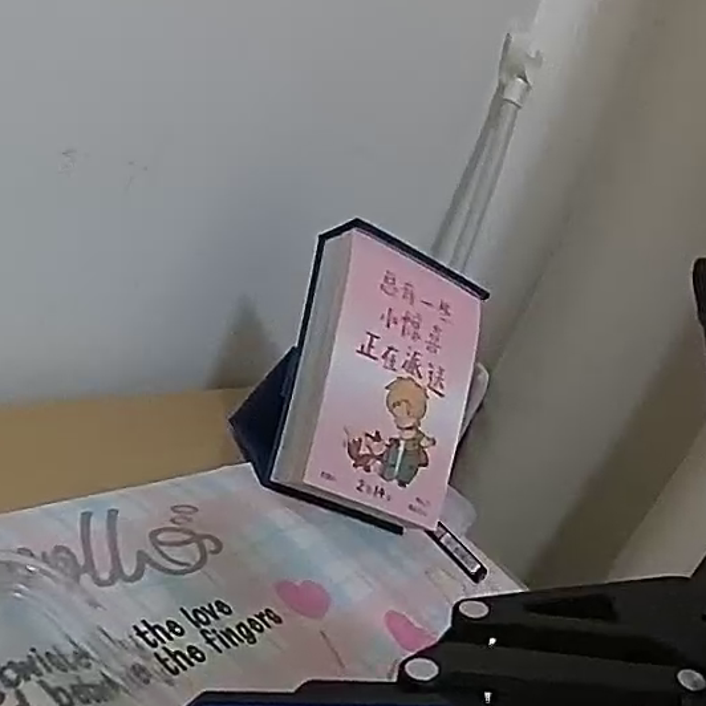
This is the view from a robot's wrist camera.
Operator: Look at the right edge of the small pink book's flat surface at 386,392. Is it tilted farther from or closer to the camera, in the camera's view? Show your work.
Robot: Normal (right, down, forward): (0.54, -0.04, -0.84)
Result: farther
